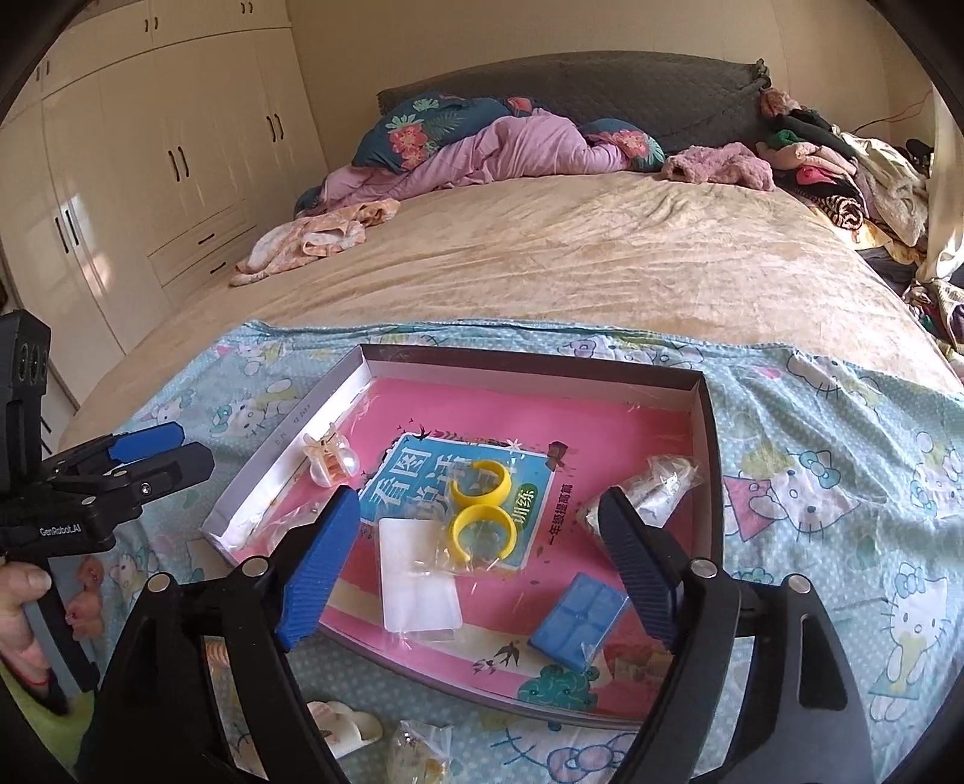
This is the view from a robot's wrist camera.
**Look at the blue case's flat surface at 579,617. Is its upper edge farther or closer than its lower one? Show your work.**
Normal (right, down, forward): x=-0.20, y=-0.73, z=-0.65
Result: farther

